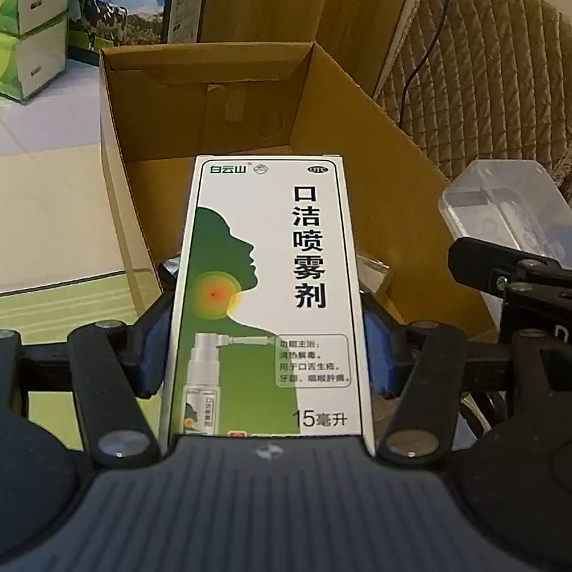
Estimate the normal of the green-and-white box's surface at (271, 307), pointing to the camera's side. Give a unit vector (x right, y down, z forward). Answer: (0.02, -0.55, -0.83)
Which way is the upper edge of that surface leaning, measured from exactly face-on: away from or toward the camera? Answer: Away
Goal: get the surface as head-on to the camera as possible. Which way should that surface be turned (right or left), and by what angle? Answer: 0 degrees
